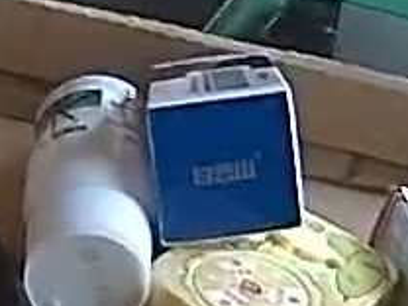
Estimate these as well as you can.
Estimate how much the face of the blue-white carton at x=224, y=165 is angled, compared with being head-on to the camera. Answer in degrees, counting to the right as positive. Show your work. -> Normal (right, down, forward): [0.02, 0.15, -0.99]
Result: 2
